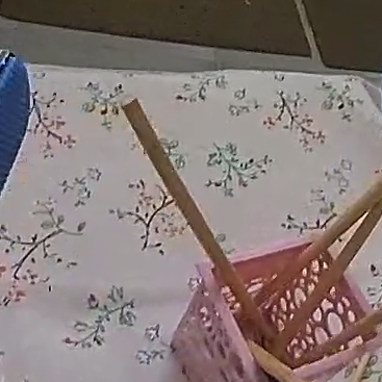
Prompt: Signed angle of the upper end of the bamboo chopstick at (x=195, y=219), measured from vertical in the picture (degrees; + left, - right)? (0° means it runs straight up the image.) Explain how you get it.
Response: Ends: upper (x=126, y=101); lower (x=267, y=333)
Result: 31

